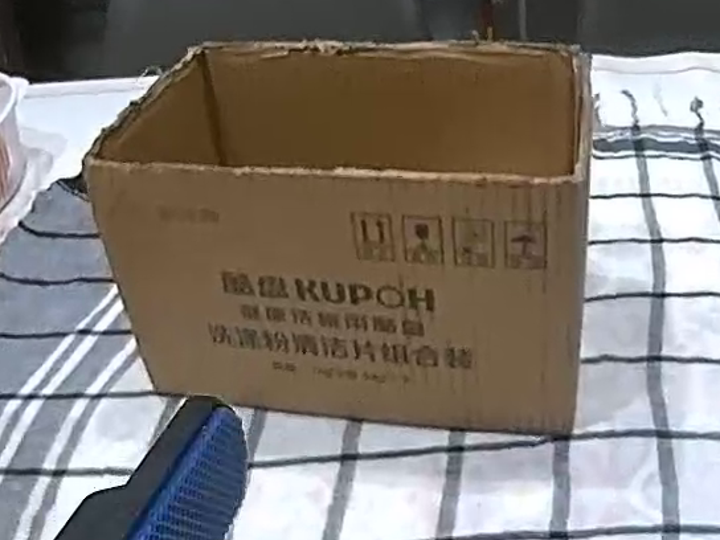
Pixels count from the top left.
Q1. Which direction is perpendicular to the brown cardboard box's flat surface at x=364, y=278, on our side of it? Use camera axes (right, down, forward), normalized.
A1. (-0.26, 0.60, -0.76)

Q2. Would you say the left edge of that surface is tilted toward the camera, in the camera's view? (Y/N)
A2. N

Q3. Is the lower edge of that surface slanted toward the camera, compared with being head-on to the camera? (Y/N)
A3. N

